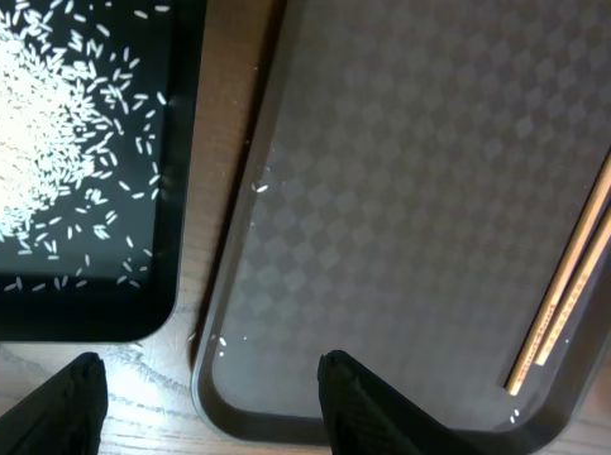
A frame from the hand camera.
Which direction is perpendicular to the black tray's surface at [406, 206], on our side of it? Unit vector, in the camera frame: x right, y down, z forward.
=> (0.41, 0.22, -0.89)
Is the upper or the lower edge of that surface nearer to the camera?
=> the upper edge
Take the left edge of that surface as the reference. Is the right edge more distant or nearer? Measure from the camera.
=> more distant
